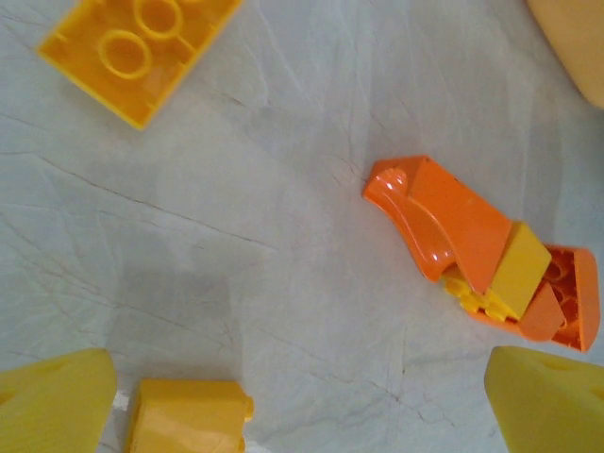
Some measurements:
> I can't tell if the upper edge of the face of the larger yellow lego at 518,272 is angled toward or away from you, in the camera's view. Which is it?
Toward me
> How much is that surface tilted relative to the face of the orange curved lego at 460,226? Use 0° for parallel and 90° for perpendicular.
1 degree
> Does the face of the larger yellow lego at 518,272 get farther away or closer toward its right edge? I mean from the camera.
Farther away
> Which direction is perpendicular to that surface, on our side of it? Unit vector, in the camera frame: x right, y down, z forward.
x=0.43, y=0.08, z=-0.90
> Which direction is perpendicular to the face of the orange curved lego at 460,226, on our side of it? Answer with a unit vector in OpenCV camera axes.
x=0.43, y=0.10, z=-0.90
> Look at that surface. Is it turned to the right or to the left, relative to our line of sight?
To the right
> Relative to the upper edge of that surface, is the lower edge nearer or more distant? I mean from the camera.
More distant
